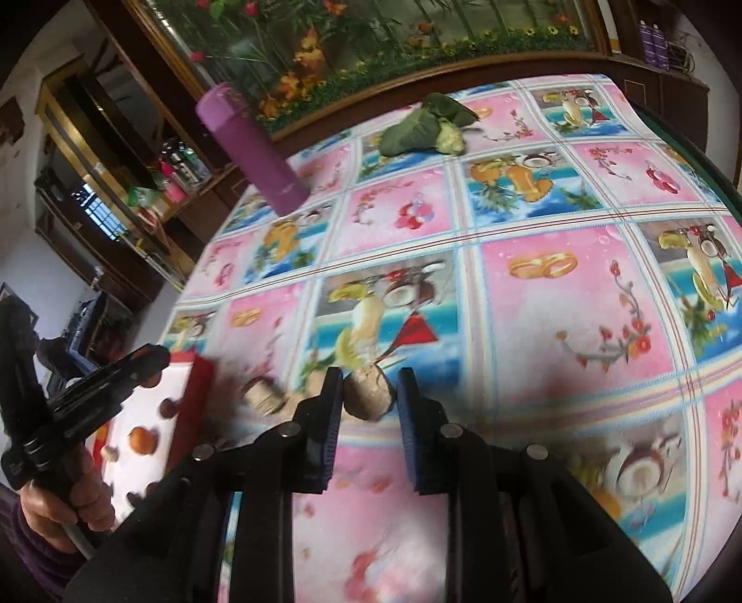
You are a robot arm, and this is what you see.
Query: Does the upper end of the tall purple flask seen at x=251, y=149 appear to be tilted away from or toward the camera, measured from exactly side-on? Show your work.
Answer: Ends: upper x=209, y=90; lower x=295, y=210
Axis, lower to upper (right, down, forward): (-0.38, -0.56, -0.74)
Result: toward the camera
